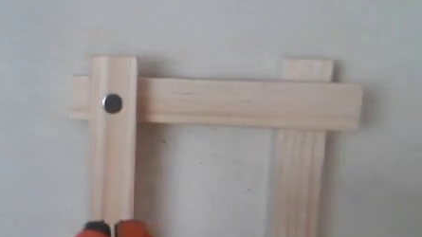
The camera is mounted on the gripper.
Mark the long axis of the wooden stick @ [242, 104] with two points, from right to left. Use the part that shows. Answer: [361, 109] and [137, 100]
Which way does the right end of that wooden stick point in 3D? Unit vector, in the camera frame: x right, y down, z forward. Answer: x=0.99, y=0.05, z=0.15
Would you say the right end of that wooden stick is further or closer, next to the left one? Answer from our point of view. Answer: further
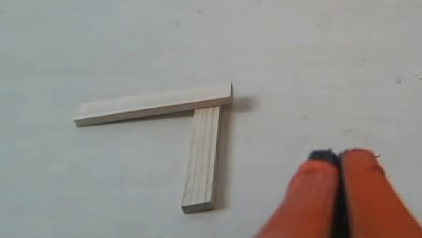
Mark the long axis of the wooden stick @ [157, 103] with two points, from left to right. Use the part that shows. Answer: [74, 117] and [232, 91]
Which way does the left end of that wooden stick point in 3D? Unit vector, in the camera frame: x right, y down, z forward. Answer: x=-0.96, y=0.14, z=0.25
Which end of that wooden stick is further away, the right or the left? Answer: left
